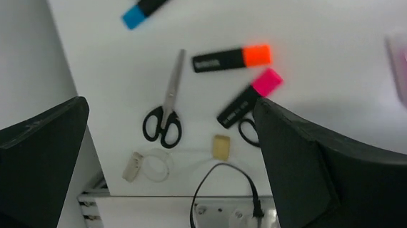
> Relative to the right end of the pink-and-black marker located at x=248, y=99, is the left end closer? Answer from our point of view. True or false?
false
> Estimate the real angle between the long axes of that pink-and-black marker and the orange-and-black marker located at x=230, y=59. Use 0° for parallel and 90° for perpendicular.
37°
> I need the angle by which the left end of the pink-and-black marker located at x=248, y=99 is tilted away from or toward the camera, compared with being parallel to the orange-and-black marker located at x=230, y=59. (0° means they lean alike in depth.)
8° away
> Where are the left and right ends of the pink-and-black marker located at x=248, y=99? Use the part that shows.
x=220, y=124 and x=276, y=72
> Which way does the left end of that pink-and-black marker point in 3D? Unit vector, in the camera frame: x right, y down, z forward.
[-0.63, 0.61, 0.48]
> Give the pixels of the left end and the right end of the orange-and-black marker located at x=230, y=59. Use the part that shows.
x=192, y=65 and x=270, y=54
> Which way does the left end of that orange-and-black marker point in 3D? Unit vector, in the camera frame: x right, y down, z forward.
[-0.93, 0.06, 0.36]
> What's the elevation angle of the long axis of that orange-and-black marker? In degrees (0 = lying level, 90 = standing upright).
3°
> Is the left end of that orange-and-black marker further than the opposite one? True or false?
true
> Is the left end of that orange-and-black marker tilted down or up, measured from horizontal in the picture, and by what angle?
8° down
